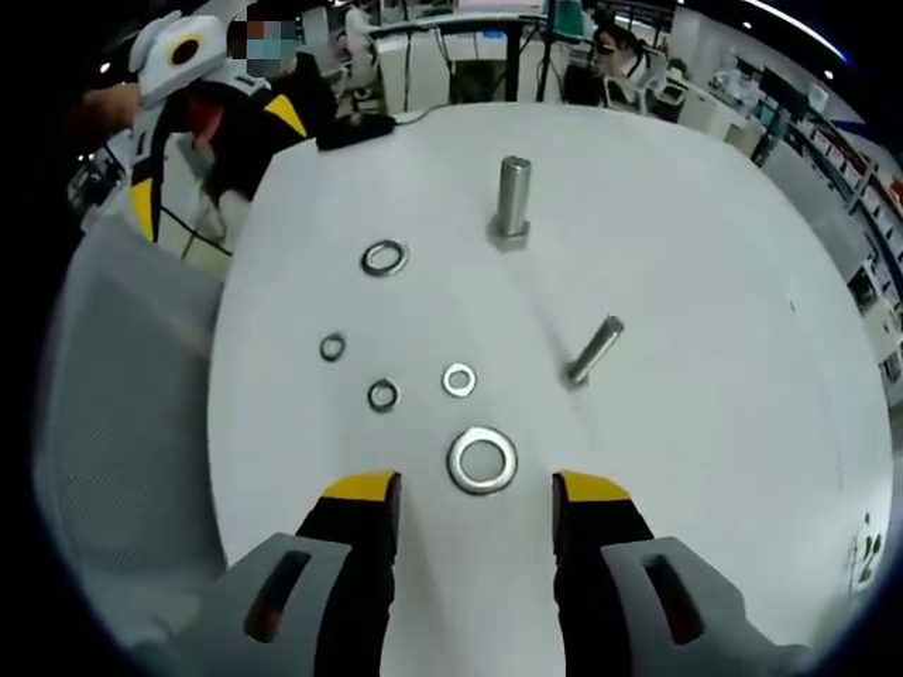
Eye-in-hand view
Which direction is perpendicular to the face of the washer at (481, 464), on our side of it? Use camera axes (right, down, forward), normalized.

(-0.05, -0.46, -0.88)

